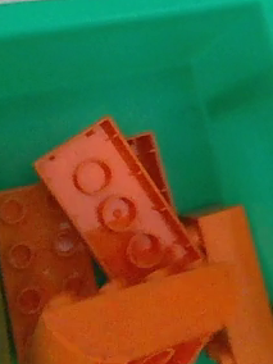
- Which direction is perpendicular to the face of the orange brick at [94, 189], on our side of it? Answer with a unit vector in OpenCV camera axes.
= x=0.17, y=-0.01, z=-0.99
